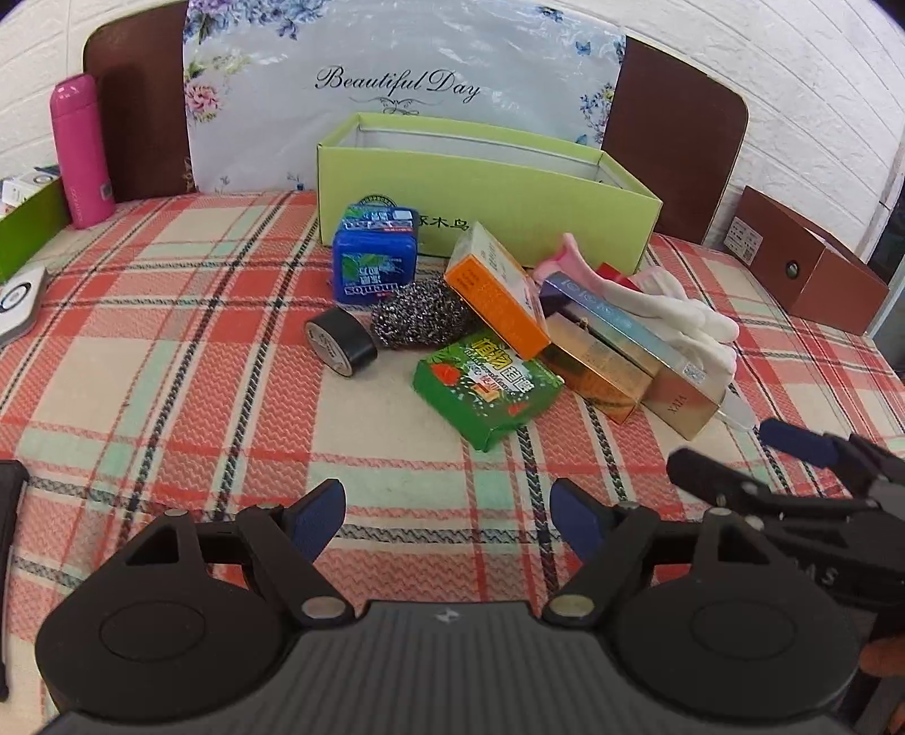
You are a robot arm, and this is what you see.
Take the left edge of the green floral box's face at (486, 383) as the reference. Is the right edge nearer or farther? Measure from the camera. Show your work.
Normal (right, down, forward): (0.14, -0.70, -0.70)
Result: Farther
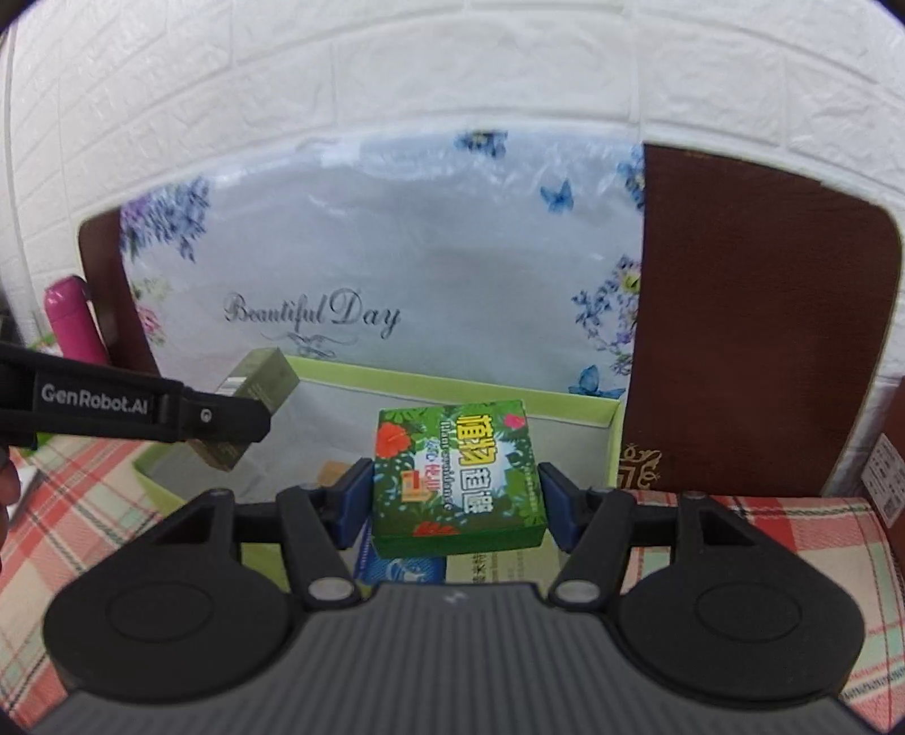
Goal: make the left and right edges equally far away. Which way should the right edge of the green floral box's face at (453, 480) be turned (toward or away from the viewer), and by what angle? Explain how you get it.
Normal (right, down, forward): (-0.06, -0.73, -0.68)
Result: Turn it 4 deg away from the viewer
